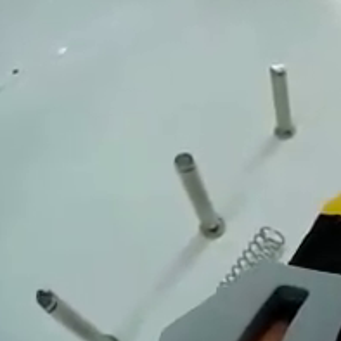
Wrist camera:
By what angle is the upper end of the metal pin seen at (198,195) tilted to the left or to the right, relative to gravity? To the right by 1°
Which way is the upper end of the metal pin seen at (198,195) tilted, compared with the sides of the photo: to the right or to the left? To the left
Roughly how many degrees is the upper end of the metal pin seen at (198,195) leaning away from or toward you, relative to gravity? 0°
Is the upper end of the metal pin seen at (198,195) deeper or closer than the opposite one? Closer
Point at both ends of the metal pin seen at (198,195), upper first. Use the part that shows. (180,153) and (218,236)
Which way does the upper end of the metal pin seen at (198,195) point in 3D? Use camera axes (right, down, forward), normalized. (-0.28, -0.70, -0.66)
